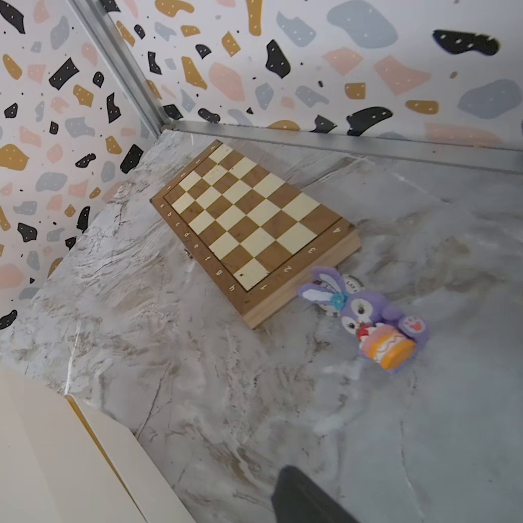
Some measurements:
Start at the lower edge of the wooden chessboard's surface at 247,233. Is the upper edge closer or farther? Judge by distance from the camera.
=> farther
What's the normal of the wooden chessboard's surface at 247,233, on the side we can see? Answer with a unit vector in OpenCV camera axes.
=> [-0.29, -0.56, -0.78]
